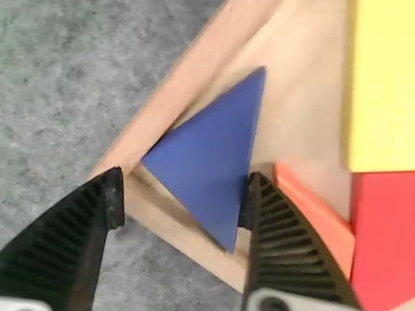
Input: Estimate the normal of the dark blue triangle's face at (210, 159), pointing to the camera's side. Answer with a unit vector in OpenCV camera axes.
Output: (-0.06, 0.45, -0.89)
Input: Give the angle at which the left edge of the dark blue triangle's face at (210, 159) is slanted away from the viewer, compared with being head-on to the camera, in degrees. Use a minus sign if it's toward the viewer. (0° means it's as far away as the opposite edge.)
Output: 3
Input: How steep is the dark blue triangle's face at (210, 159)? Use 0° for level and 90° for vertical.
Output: 5°
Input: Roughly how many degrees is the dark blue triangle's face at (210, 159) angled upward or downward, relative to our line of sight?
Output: Downward by 28°
